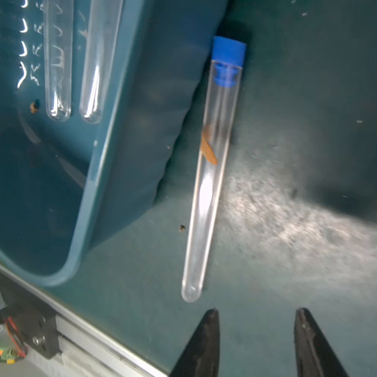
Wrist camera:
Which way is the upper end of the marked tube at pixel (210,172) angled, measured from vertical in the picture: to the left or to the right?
Right

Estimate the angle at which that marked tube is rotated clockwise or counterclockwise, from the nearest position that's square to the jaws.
CW by 12 degrees

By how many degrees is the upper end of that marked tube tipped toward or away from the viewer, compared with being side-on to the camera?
Toward by 32 degrees

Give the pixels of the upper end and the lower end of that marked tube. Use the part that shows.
(231,39) and (190,302)

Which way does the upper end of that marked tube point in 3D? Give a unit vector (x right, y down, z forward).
x=0.11, y=-0.87, z=-0.49

